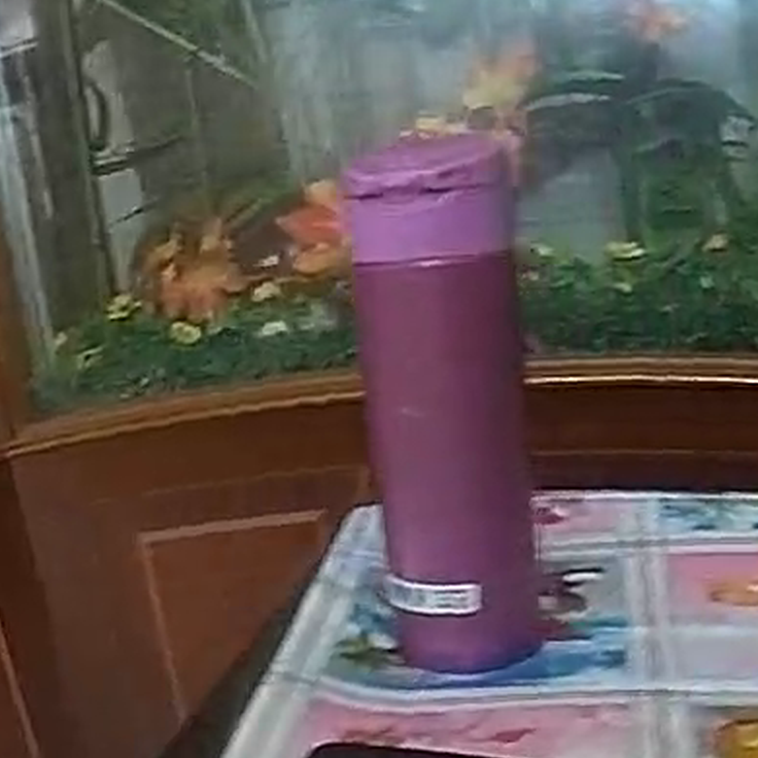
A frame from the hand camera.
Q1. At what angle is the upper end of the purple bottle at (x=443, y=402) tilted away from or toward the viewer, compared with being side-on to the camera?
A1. toward by 12 deg

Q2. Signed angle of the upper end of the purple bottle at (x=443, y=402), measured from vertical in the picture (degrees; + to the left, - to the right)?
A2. 5

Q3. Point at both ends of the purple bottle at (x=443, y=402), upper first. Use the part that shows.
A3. (x=417, y=137) and (x=468, y=672)

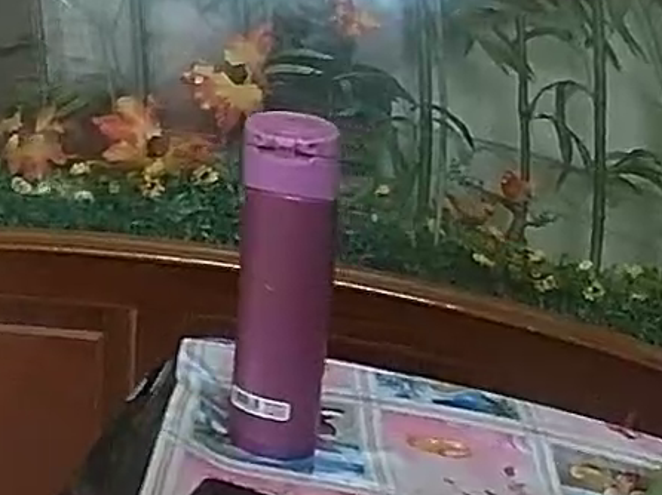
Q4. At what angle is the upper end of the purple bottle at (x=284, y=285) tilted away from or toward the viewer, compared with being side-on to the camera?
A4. toward by 11 deg

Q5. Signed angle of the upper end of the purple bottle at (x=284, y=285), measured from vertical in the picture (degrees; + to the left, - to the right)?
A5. -4

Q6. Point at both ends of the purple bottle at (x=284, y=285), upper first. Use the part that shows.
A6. (x=291, y=111) and (x=266, y=458)

